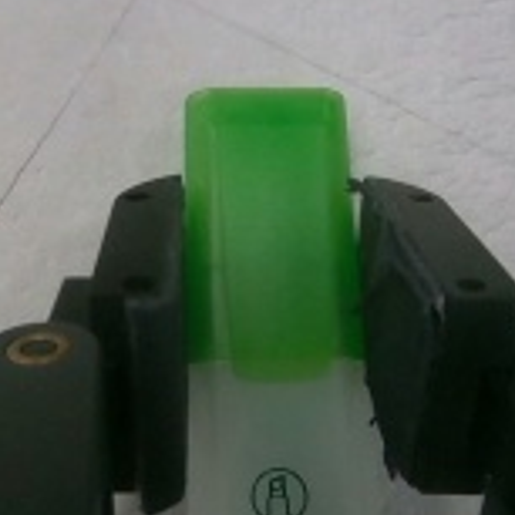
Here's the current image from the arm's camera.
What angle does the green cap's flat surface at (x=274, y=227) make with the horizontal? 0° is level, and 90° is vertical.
2°.

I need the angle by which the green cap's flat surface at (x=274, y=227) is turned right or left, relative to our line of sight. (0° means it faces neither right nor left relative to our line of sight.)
5° right.

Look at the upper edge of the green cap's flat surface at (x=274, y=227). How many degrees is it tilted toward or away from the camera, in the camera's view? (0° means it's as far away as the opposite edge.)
21° away from the camera.

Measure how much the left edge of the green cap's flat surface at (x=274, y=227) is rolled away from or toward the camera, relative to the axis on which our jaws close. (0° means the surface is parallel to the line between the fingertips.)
0°.

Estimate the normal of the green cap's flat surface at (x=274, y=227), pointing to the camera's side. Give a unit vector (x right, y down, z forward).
(0.05, -0.31, -0.95)

